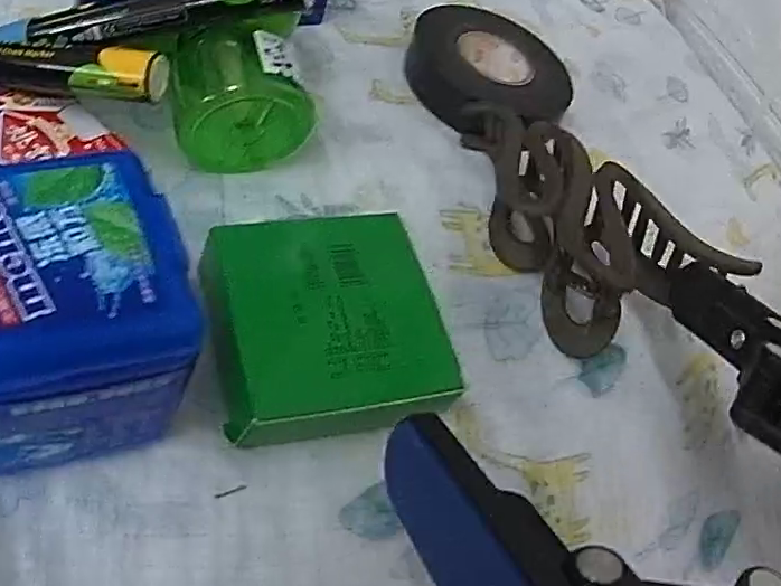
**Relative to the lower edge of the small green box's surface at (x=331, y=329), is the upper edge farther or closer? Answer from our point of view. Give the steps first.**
Normal (right, down, forward): (0.33, -0.53, -0.78)
Result: Farther.

